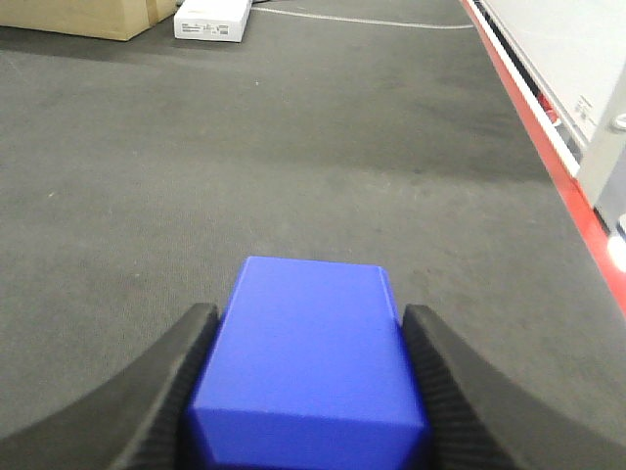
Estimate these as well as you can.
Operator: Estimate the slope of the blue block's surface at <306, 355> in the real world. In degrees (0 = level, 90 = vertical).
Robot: 16°.
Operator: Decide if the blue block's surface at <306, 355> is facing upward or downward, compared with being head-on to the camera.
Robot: Upward.
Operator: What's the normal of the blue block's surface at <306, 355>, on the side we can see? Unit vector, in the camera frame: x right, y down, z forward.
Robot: [0.08, -0.92, -0.39]
